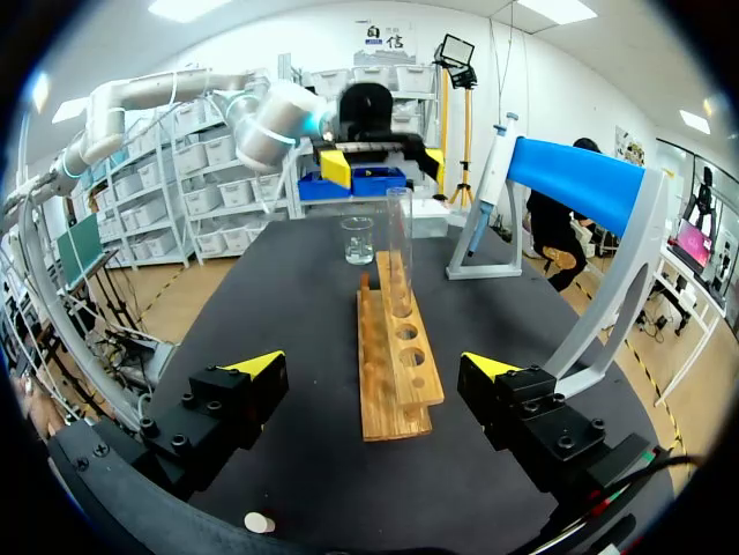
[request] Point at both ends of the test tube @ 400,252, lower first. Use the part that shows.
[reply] 401,317 and 398,187
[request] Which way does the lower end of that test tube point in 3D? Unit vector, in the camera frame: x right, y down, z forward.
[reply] x=0.09, y=0.82, z=0.57
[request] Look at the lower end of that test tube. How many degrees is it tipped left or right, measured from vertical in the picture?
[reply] Right by 1 degree
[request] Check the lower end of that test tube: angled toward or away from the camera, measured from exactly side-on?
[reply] Away from the camera
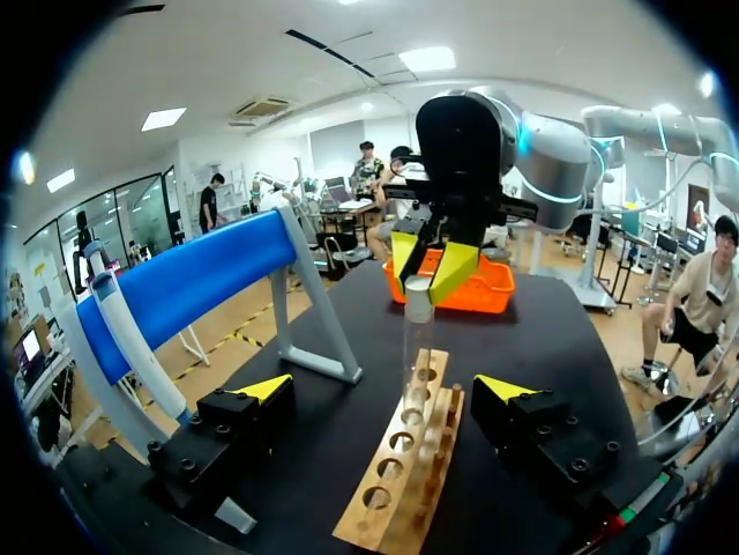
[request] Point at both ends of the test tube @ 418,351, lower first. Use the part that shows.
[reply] 412,426 and 421,275
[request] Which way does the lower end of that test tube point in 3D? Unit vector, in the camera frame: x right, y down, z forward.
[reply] x=0.06, y=0.93, z=0.35
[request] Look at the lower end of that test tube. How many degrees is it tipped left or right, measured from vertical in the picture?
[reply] Left by 3 degrees
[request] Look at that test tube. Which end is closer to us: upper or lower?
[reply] The upper end
